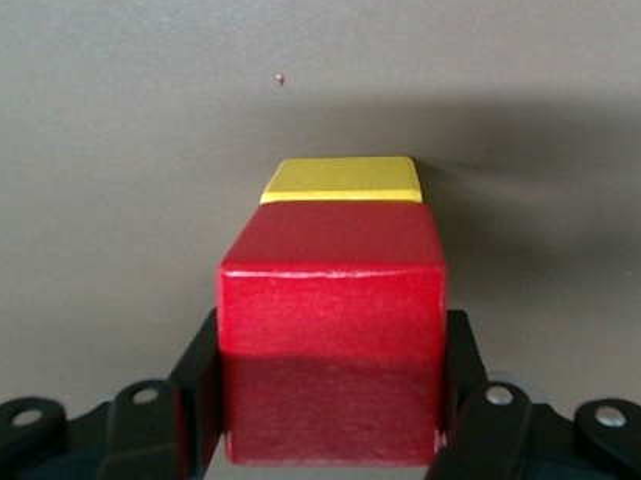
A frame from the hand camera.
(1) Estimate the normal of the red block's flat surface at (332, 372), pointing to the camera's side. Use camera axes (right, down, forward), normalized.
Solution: [-0.10, 0.28, -0.96]
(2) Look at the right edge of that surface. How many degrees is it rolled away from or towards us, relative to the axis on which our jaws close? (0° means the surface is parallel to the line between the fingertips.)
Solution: towards by 1 deg
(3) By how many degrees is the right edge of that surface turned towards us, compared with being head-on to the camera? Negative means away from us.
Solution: 5
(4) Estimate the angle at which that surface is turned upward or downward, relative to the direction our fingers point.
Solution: up by 1 deg
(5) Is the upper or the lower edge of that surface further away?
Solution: lower
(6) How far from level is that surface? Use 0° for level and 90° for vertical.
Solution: 5 deg
